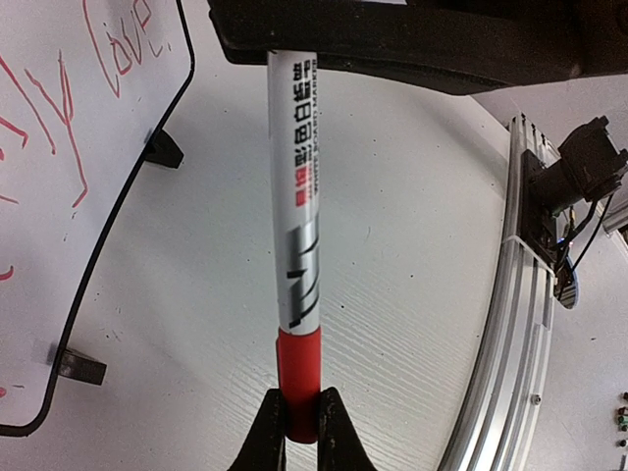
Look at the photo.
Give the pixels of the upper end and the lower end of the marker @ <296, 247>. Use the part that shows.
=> <290, 51> and <305, 443>
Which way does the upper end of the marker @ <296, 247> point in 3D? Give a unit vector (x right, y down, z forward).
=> [-0.02, -0.94, -0.33]
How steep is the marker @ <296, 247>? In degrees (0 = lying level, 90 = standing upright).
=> 41°
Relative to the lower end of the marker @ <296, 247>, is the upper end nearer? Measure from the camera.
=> Yes
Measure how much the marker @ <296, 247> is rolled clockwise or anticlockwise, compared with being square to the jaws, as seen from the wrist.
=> 1° anticlockwise
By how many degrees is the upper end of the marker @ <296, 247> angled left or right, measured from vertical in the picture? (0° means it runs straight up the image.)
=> 2° left
